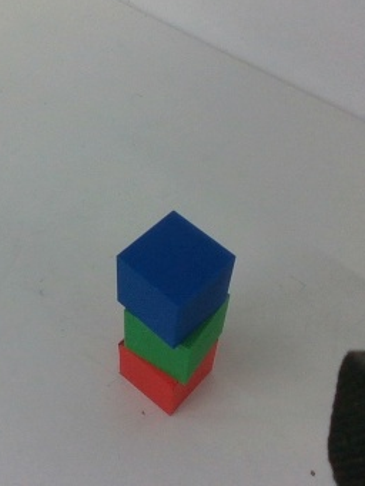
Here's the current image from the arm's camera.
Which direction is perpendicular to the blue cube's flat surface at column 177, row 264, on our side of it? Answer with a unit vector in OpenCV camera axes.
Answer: (0.07, -0.55, -0.83)
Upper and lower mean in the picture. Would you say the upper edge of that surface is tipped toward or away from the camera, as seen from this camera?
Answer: Away.
